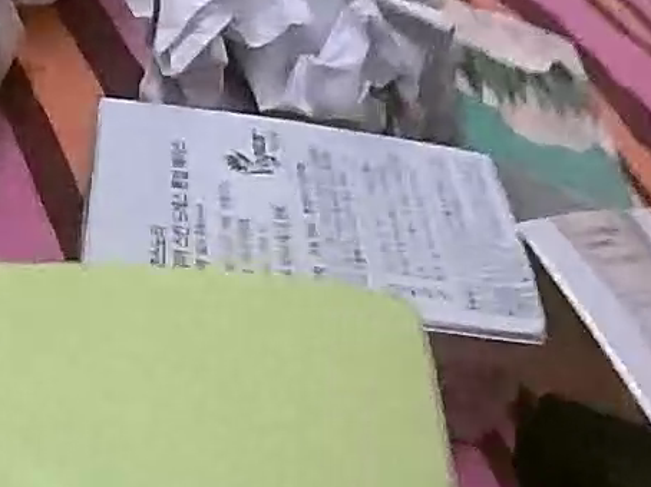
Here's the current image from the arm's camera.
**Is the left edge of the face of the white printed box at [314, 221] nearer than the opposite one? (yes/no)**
Yes.

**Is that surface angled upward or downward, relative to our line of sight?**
Upward.

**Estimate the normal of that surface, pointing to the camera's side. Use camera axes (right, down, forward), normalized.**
(0.29, -0.68, -0.68)

